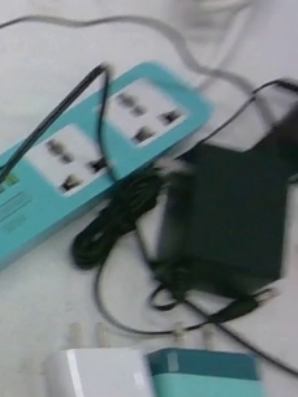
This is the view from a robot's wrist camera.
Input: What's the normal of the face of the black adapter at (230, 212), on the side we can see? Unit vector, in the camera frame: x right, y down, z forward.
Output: x=0.41, y=-0.47, z=-0.78
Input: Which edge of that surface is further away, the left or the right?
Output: the right edge
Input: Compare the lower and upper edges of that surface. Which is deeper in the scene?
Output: the upper edge
